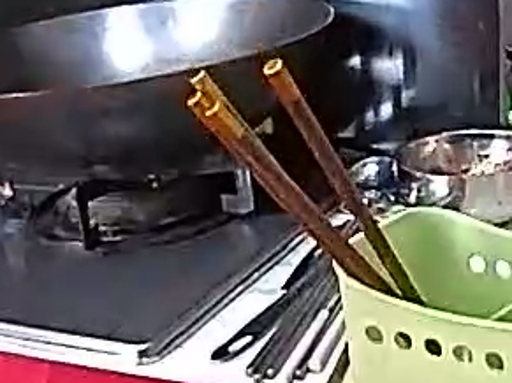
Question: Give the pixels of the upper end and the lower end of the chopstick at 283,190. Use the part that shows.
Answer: 188,83 and 380,295

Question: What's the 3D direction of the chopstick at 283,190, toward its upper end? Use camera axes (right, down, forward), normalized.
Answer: x=-0.60, y=-0.64, z=-0.48

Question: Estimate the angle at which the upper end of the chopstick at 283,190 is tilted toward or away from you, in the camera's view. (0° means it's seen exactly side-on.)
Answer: 30 degrees toward.

